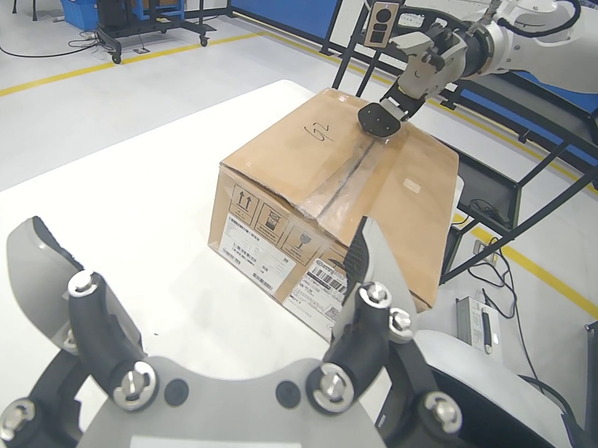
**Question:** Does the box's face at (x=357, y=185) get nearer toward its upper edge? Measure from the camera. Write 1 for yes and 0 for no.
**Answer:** 0

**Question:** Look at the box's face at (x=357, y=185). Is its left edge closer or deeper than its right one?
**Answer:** Closer

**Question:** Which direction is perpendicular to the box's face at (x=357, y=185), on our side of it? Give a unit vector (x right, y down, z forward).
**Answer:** x=0.34, y=-0.58, z=-0.74

